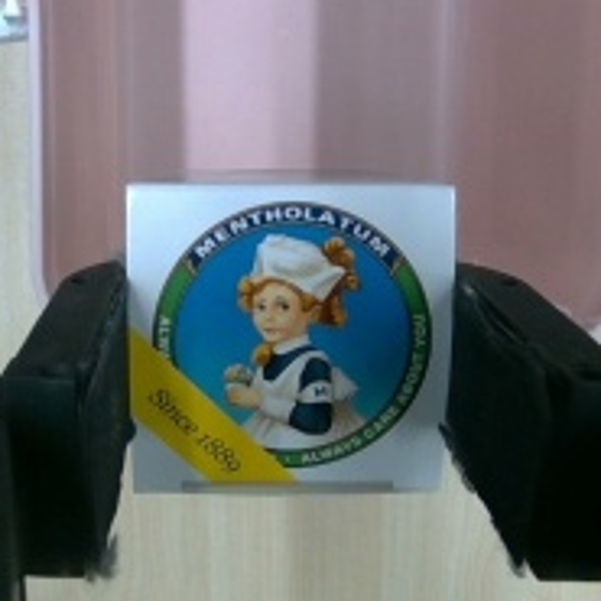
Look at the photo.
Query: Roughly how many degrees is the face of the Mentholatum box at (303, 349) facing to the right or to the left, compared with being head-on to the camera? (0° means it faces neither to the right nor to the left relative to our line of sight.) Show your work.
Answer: Normal (right, down, forward): x=0.09, y=0.20, z=-0.98
Result: 6 degrees to the right.
